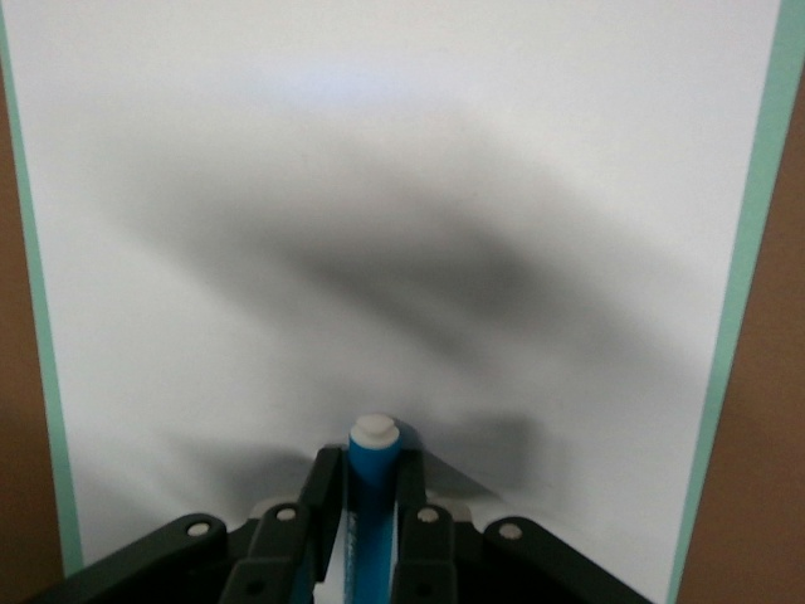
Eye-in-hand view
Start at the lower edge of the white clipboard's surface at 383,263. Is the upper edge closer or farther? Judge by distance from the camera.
Closer
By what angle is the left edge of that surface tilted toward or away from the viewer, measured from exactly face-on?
7 degrees away
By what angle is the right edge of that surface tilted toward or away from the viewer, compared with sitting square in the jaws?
5 degrees toward
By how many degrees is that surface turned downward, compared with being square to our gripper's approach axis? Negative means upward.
6
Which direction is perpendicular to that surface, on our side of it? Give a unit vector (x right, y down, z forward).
x=-0.08, y=0.22, z=-0.97
